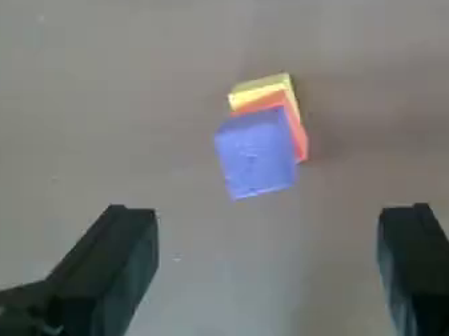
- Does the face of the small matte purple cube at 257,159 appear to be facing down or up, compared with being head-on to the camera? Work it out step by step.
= Normal (right, down, forward): [-0.25, 0.33, -0.91]
Result: Down
